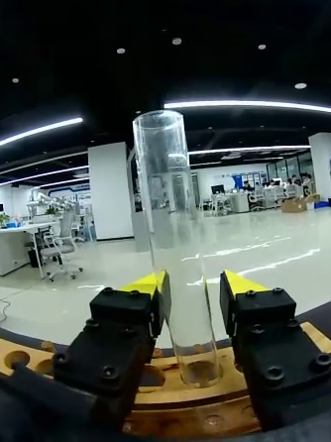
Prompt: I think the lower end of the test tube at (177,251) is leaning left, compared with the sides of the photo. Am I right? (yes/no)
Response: no

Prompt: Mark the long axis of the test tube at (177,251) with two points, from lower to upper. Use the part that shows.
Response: (205,386) and (158,110)

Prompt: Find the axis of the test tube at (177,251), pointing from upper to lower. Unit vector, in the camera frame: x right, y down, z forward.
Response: (0.15, 0.99, 0.04)

